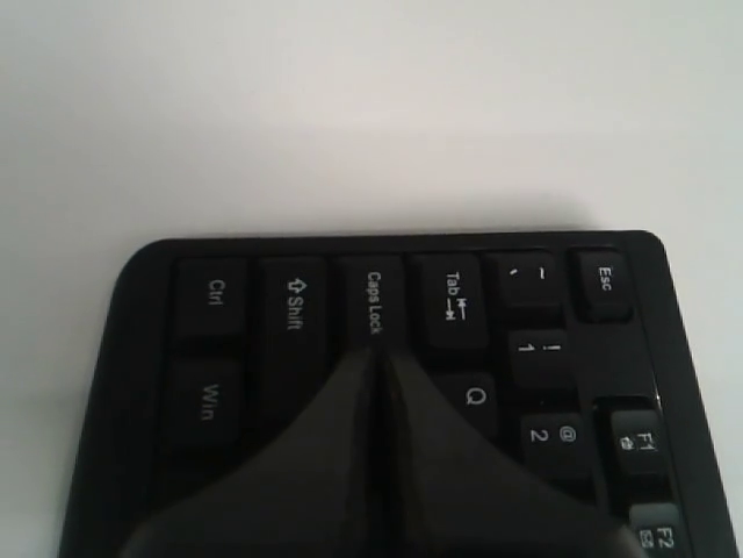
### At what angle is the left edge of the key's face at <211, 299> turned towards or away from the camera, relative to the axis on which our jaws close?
away by 3 degrees

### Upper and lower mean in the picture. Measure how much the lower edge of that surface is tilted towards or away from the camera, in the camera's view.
towards by 22 degrees

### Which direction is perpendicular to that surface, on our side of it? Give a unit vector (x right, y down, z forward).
x=-0.02, y=-0.40, z=-0.92

